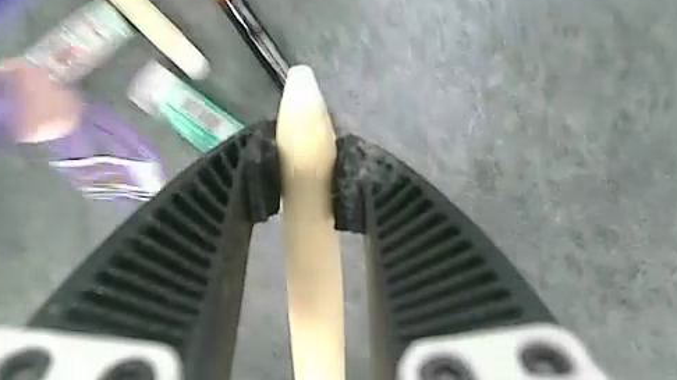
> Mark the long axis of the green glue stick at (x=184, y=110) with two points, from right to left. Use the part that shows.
(x=232, y=142) and (x=134, y=76)
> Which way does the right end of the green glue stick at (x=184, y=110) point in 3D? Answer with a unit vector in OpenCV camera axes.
x=0.83, y=0.55, z=0.13
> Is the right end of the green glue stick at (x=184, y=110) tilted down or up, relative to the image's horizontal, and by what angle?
down by 34°
